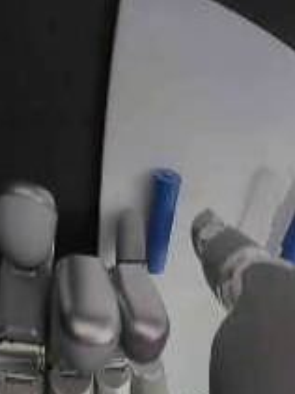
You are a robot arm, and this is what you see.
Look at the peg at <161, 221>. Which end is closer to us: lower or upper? The upper end
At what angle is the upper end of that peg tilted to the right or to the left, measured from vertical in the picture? 7 deg to the right
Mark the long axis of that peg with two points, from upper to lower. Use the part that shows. <167, 169> and <154, 273>
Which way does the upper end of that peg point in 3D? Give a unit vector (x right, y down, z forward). (0.10, -0.88, -0.46)
